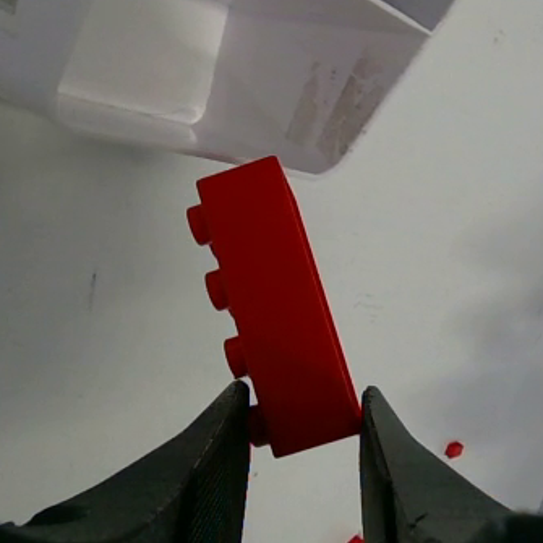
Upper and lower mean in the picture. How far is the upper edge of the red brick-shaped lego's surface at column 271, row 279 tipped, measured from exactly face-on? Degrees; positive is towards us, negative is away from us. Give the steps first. Normal (right, down, forward): x=-0.05, y=-0.16, z=-0.99
Result: -8
